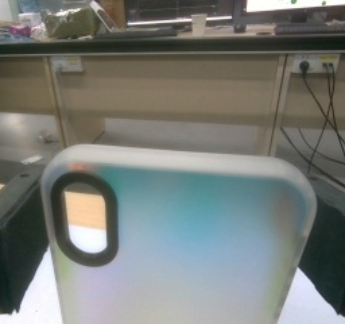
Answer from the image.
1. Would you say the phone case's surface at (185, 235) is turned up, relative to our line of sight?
No
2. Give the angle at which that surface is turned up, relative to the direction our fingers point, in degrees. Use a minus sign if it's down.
-5
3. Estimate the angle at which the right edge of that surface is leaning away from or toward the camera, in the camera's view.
Away by 3 degrees
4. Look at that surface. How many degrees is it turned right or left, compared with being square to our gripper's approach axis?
Left by 6 degrees
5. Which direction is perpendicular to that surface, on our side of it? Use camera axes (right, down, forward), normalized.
(0.01, 0.38, -0.92)
